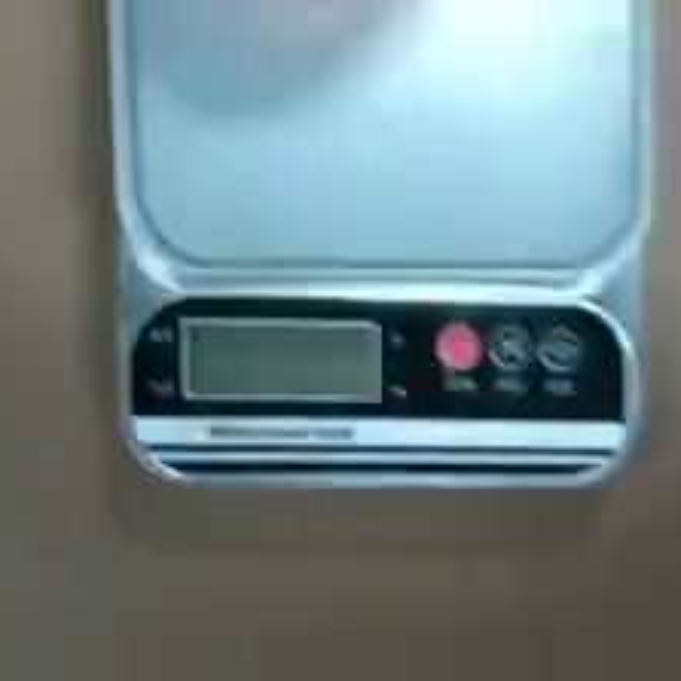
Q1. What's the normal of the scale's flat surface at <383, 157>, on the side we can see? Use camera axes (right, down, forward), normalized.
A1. (0.08, -0.23, -0.97)

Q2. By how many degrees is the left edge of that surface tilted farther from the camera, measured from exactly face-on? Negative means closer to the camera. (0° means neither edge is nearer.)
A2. -7

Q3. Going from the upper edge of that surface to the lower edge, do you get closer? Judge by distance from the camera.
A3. yep

